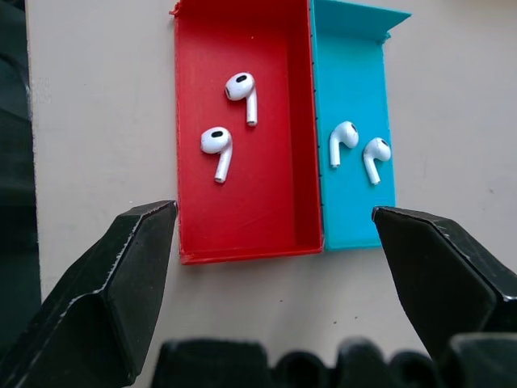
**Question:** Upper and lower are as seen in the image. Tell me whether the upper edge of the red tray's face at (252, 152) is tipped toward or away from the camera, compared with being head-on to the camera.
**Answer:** Away from the camera

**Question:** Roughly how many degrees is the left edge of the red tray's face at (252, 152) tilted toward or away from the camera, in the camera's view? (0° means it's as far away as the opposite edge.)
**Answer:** 16° toward the camera

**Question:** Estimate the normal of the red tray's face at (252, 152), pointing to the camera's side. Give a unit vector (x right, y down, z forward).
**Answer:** [0.29, -0.11, -0.95]

